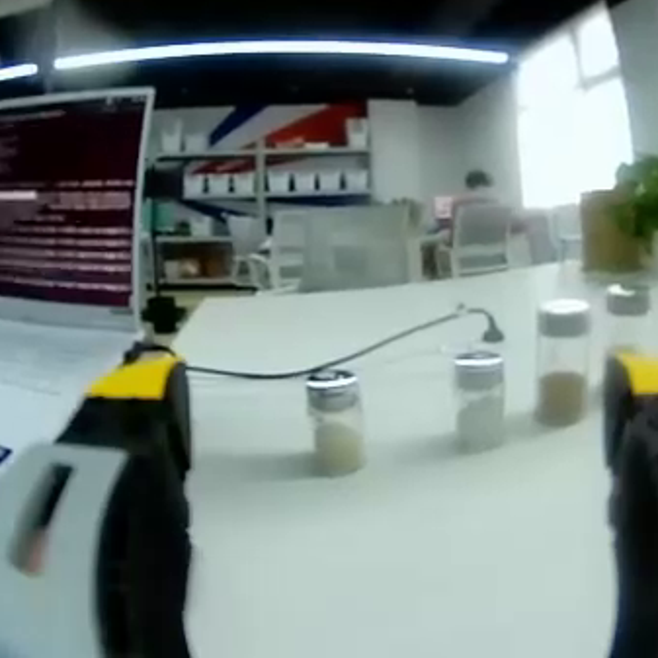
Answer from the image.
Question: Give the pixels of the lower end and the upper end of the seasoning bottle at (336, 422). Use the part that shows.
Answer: (344, 475) and (329, 369)

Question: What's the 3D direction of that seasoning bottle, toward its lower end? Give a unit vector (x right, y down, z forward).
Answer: [0.09, 0.97, 0.23]

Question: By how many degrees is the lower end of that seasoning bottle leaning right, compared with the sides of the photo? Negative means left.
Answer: 8

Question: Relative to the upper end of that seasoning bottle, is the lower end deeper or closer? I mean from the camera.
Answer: Deeper.

